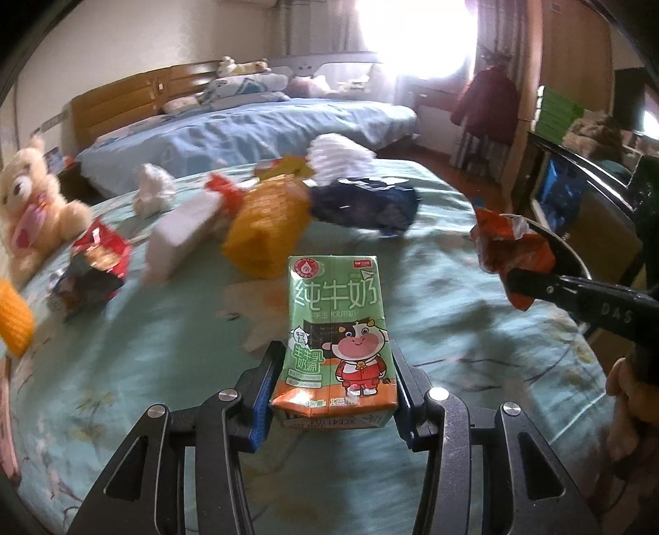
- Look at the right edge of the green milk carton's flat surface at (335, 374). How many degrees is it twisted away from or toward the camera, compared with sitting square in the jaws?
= 3 deg toward.
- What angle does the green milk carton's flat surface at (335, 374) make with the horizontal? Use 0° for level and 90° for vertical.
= 6 deg.
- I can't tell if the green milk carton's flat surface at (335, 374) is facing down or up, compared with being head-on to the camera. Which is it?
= Up.
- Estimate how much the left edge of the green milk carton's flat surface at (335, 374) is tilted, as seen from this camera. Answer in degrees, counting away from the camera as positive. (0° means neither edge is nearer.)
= 3
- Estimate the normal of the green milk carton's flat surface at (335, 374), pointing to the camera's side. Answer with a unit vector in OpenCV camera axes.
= (-0.06, -0.77, -0.63)
